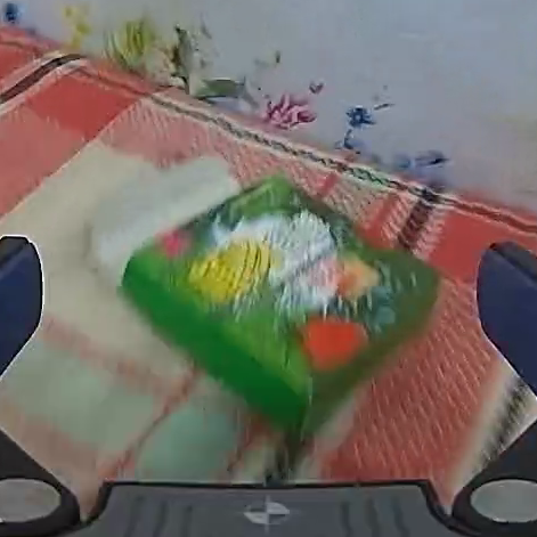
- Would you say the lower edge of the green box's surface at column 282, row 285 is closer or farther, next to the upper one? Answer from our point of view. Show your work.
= Normal (right, down, forward): [0.11, -0.65, -0.75]
Result: Closer
